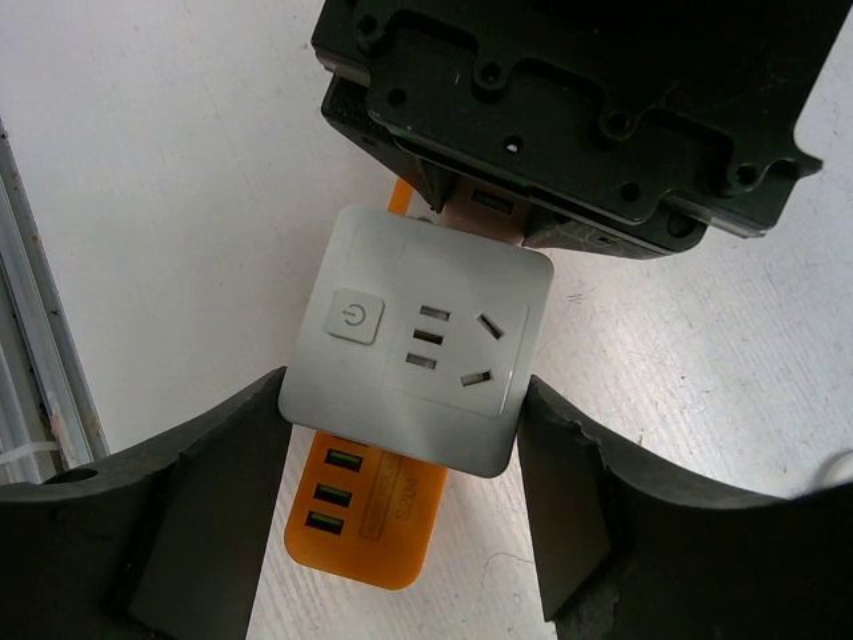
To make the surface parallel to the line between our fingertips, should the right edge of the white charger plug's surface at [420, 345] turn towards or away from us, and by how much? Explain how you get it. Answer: Normal (right, down, forward): [0.03, -0.20, -0.98]
Line between the fingertips: [1.00, 0.01, 0.00]
Result: turn it 2 degrees towards us
